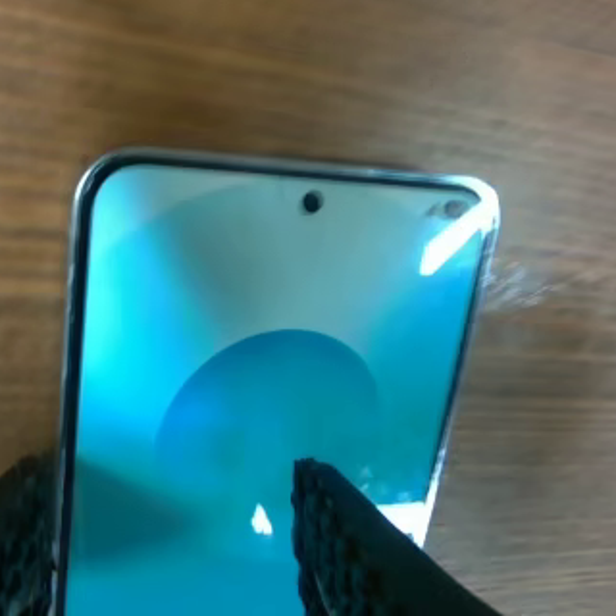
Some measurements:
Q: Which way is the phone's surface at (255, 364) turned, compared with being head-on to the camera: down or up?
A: down
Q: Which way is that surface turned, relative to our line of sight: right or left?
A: right
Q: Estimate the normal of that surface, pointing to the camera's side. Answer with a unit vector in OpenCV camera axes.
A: (0.47, 0.27, -0.84)
